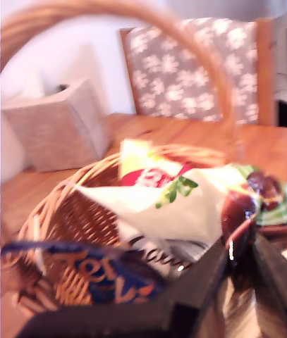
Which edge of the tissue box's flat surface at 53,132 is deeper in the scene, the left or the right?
The left edge
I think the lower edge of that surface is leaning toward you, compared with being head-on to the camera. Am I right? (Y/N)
N
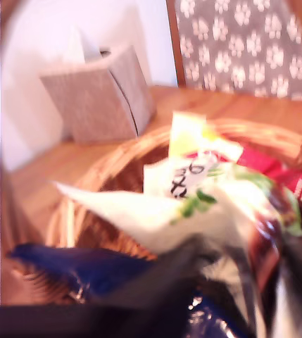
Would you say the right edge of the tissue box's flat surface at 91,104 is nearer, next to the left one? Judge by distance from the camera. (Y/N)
Y
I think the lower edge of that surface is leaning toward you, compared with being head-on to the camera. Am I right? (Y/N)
N
